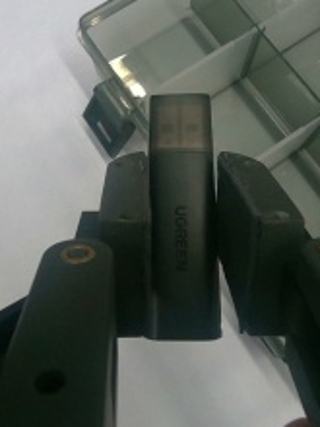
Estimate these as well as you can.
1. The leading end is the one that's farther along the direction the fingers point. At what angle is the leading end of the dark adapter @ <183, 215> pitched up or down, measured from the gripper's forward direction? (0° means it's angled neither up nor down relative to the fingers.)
Up by 62°
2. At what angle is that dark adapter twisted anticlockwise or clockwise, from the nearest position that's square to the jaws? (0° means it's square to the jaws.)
0°
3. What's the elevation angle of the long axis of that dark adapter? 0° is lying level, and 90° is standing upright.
4°
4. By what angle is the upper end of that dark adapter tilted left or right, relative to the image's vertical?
Left by 1°
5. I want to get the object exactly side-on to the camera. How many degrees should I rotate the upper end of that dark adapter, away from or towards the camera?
Turn it towards the camera by 8°
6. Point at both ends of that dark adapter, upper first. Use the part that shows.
<181, 94> and <185, 338>
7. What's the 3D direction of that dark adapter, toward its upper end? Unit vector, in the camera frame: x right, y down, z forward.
(-0.01, -0.99, 0.13)
